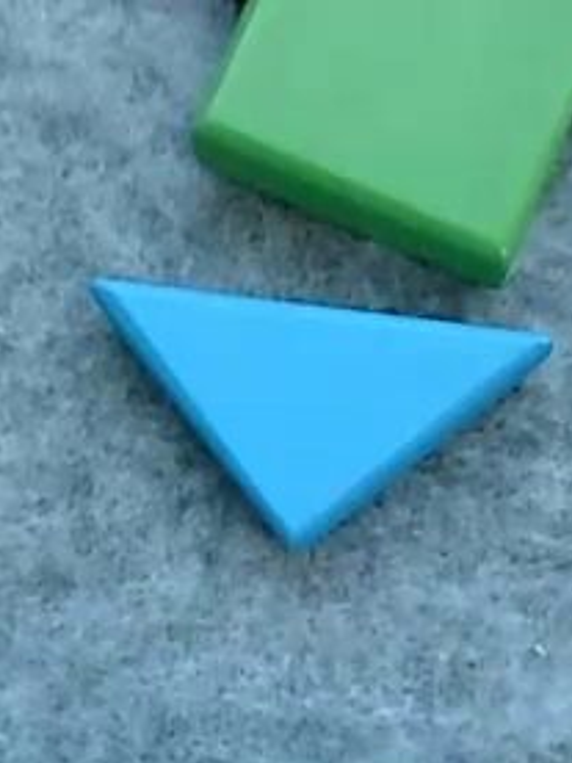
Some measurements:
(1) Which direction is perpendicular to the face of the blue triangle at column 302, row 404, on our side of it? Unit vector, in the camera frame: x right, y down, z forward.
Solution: [-0.01, -0.28, -0.96]
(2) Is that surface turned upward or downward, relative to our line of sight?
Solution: up
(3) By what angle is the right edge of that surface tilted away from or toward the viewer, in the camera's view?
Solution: 0°
